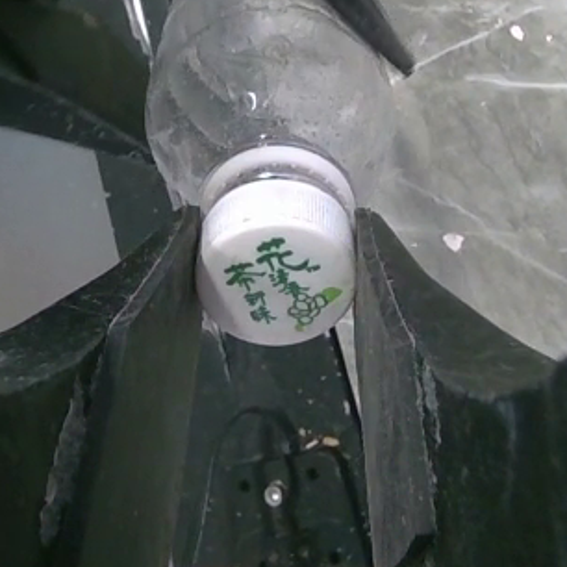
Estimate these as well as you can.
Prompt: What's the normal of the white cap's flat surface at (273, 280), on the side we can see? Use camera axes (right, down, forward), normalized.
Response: x=0.00, y=0.64, z=-0.77

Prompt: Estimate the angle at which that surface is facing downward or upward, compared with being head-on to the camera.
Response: 39° downward

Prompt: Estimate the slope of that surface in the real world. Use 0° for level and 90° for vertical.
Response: 41°

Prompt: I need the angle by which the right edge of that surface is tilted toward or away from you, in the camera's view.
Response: 1° toward me

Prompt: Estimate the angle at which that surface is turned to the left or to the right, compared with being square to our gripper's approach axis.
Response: 2° to the right

